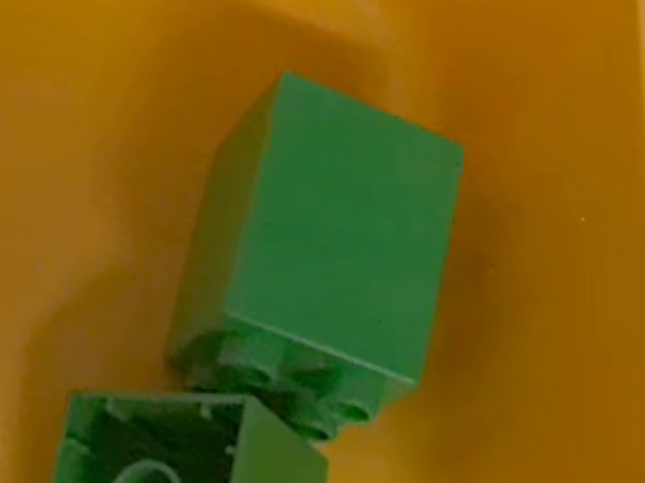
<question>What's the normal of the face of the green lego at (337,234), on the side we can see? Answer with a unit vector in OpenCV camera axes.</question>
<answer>x=0.34, y=-0.30, z=-0.89</answer>
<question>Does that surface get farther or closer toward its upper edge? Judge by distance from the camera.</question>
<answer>farther</answer>
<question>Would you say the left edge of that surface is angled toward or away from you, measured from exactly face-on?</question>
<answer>toward</answer>
